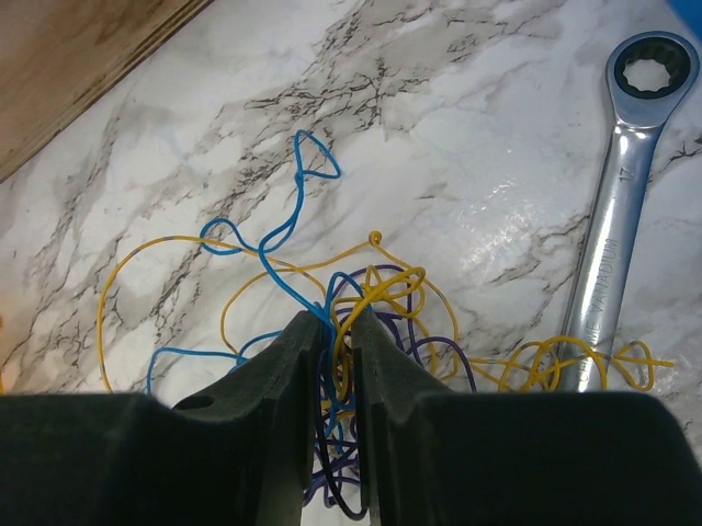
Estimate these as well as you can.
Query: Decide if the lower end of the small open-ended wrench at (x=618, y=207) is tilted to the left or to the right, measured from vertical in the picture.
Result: left
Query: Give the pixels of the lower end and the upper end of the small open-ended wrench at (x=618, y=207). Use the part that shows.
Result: (x=583, y=357) and (x=659, y=32)
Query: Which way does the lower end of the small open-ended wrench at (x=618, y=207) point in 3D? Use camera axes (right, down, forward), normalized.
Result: x=-0.23, y=0.97, z=-0.01
